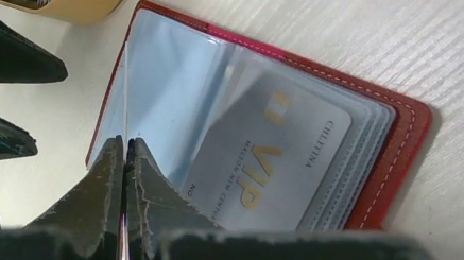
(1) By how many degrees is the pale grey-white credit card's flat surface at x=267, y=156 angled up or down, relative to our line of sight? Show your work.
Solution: Normal (right, down, forward): x=-0.64, y=-0.06, z=-0.77
Result: 1 deg up.
